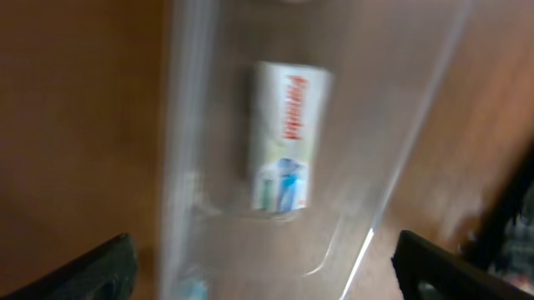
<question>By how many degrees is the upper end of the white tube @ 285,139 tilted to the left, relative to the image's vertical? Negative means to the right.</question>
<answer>-7</answer>
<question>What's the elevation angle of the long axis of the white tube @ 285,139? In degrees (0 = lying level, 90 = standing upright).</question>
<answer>6 degrees.</answer>
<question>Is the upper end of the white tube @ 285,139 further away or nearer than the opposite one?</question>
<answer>Nearer.</answer>
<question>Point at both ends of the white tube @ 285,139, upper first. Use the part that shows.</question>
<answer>294,64 and 276,213</answer>
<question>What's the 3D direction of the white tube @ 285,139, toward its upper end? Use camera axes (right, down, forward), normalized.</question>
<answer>[0.10, -0.96, -0.27]</answer>
